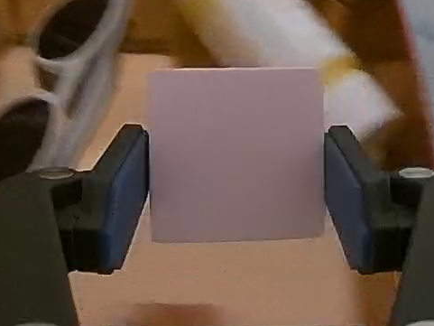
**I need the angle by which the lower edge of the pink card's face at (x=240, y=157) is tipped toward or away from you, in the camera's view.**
3° away

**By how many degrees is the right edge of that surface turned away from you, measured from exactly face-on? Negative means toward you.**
0

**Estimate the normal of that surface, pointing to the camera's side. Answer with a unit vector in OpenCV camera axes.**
x=-0.04, y=0.07, z=-1.00

